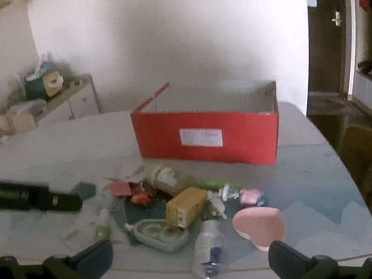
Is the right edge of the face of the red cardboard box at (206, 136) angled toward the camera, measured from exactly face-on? Yes.
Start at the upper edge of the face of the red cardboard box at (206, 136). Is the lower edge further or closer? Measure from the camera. Further.
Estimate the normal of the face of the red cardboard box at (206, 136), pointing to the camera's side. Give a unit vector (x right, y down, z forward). (-0.28, 0.55, -0.79)
